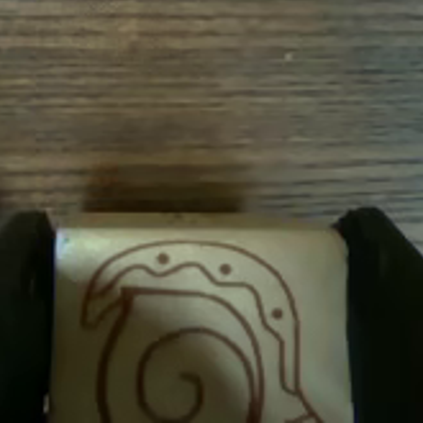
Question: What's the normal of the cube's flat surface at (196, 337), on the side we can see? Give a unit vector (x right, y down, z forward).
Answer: [0.15, 0.28, -0.95]

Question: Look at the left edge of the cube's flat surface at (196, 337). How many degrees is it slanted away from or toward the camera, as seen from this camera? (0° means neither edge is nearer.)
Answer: 8 deg toward.

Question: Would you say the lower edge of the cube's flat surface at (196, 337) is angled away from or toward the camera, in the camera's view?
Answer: Away.

